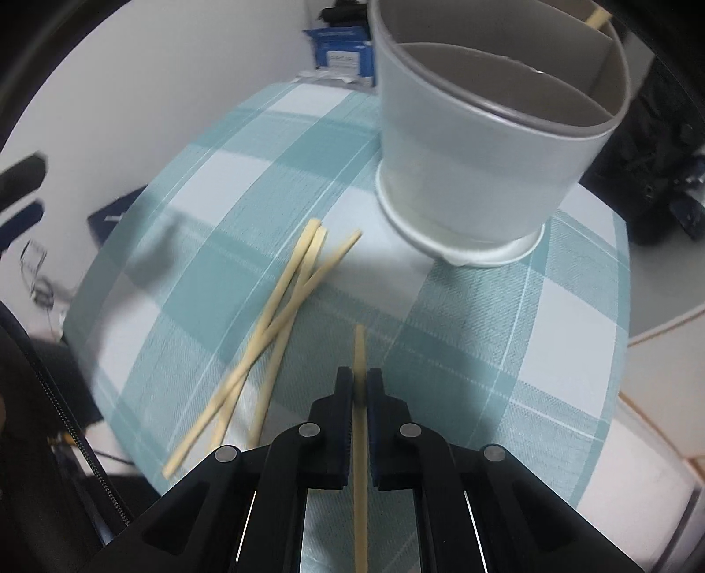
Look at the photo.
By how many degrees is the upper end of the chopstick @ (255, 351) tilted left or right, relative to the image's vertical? right by 39°
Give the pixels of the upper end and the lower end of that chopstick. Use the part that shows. (360, 231) and (164, 476)
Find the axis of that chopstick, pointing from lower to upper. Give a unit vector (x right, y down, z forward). [0.61, -0.73, 0.30]
